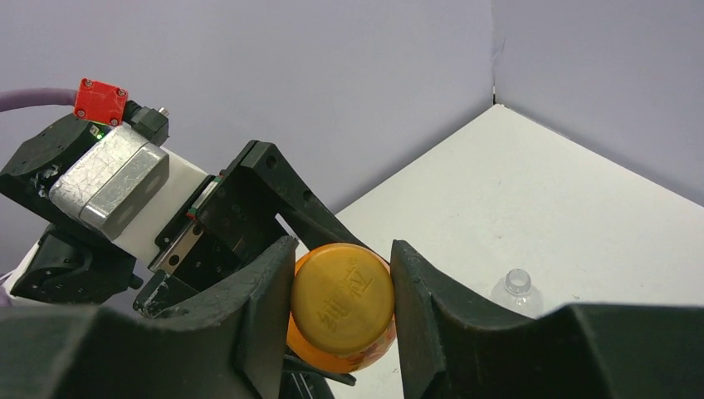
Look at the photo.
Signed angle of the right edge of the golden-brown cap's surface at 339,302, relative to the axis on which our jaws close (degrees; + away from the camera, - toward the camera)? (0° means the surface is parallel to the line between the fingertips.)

2

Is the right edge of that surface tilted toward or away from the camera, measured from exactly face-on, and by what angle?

1° away from the camera

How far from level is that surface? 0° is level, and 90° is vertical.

31°

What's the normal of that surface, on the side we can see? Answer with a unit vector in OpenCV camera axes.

x=0.05, y=-0.28, z=-0.96

